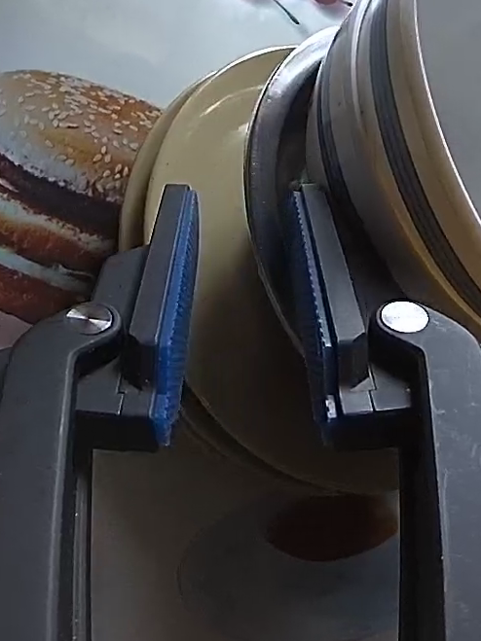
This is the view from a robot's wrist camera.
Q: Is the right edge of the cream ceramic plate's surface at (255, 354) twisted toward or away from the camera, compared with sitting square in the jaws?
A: Away
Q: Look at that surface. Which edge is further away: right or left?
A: Right
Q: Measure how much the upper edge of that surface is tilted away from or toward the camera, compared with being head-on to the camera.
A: Away by 9°
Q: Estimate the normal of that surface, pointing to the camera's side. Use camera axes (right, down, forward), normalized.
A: x=0.47, y=-0.18, z=-0.86
